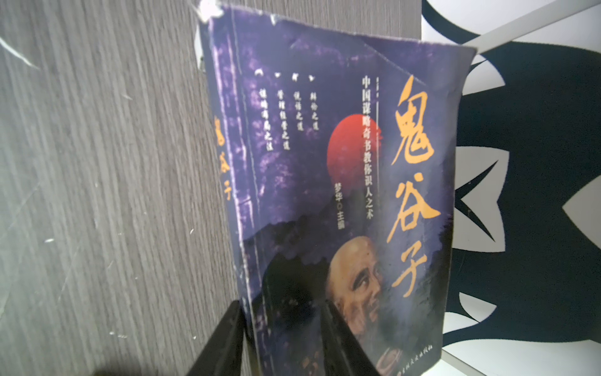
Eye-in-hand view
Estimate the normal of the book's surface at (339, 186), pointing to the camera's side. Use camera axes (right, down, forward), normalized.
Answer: (0.51, 0.10, -0.85)
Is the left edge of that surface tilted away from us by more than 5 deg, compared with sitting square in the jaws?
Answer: No.
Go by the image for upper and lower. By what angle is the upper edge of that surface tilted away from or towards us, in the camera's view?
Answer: 7 deg towards us.
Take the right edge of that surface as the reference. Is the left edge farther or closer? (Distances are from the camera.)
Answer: Closer.
